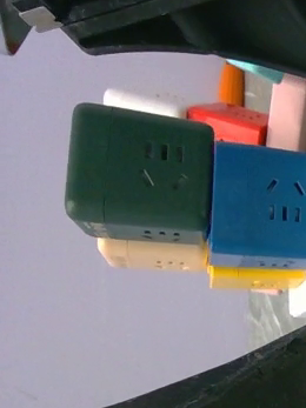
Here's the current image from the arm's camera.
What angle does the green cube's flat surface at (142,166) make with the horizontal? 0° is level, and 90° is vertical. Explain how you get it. Normal (right, down, forward): [-0.05, -0.11, -0.99]
Up: [-0.99, -0.01, -0.11]
Result: 80 degrees
